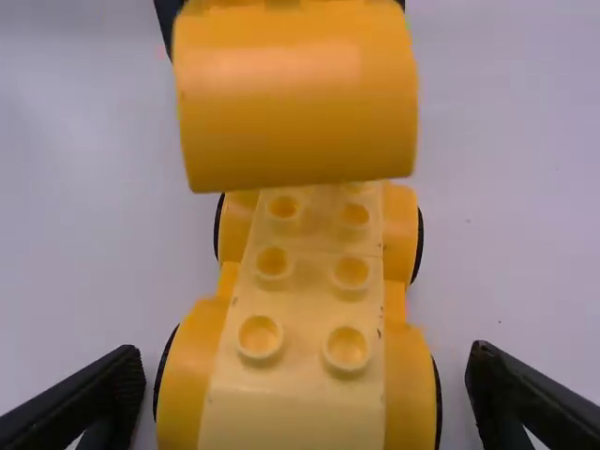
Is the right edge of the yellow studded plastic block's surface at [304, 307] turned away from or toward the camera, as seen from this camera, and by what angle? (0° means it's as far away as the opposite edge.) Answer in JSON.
{"direction": "away", "degrees": 4}

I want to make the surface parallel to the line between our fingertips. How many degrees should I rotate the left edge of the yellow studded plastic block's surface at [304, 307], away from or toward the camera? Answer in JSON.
{"turn": "away", "degrees": 4}

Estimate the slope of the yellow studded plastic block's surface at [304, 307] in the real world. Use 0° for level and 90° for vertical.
3°.

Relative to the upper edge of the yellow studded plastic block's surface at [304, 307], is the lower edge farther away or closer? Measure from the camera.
Closer.

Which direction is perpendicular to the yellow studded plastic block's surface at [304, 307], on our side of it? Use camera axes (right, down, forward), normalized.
[0.05, -0.61, -0.79]

